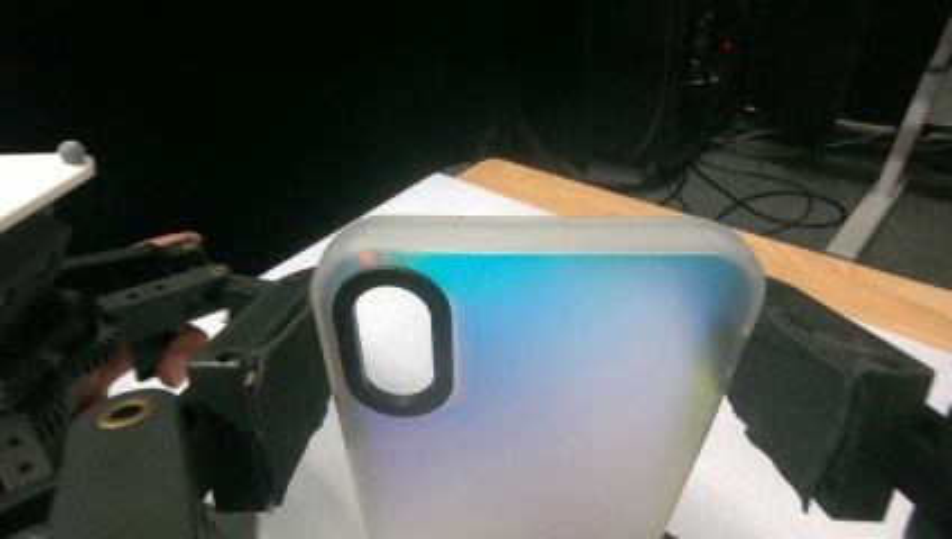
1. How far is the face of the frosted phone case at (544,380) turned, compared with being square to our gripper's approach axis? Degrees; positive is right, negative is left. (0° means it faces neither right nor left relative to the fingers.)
0
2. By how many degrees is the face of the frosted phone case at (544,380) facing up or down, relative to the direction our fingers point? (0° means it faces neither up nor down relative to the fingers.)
Down by 12 degrees.
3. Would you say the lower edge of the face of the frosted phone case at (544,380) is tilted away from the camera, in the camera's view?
Yes.
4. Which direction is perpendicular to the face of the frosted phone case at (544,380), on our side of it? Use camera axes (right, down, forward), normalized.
(0.01, 0.49, -0.87)
